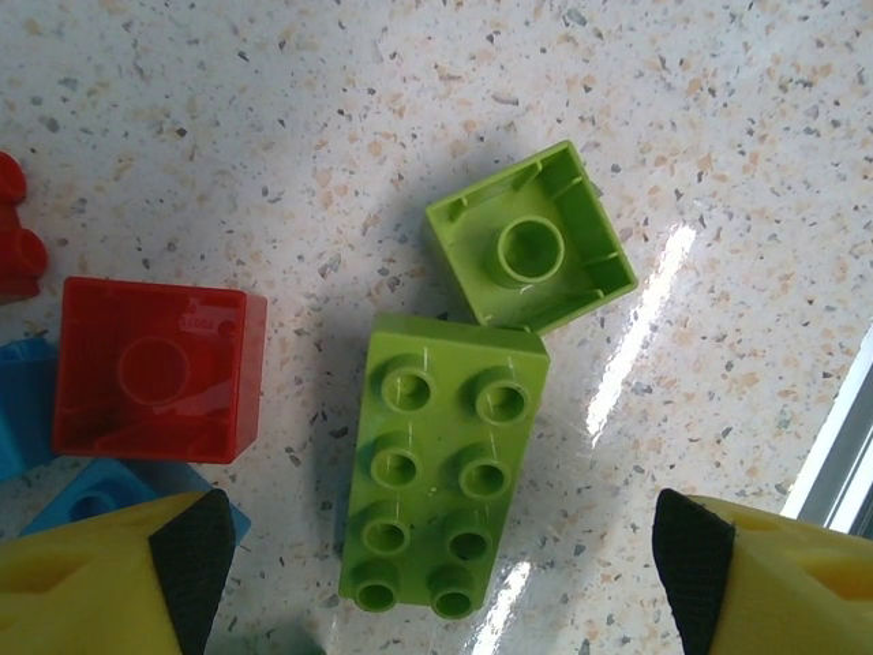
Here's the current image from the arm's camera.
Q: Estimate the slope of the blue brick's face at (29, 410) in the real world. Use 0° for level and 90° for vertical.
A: 83 deg.
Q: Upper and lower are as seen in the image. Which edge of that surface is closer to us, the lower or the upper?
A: Lower.
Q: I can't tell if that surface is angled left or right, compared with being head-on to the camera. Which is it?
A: Right.
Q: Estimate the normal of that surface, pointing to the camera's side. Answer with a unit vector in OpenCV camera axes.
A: (0.92, -0.39, -0.04)
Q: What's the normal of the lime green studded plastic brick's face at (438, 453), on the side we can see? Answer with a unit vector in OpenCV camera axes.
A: (-0.02, 0.33, -0.95)
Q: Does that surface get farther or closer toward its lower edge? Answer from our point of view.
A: Farther.
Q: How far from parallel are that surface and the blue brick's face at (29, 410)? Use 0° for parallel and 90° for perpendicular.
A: 84 deg.
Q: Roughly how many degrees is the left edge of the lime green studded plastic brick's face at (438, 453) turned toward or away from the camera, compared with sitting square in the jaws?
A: 0 deg.
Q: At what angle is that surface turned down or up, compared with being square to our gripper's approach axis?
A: Up by 8 deg.
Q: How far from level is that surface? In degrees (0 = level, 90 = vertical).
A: 19 deg.
